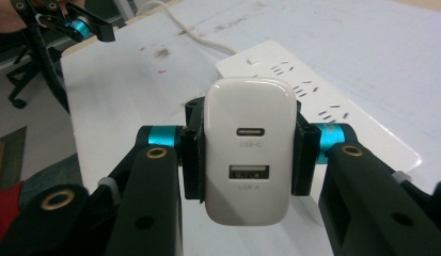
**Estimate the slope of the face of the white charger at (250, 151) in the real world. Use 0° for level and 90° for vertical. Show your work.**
Normal (right, down, forward): [-0.03, 0.12, -0.99]
Up: [-0.21, -0.63, -0.75]
Result: 48 degrees

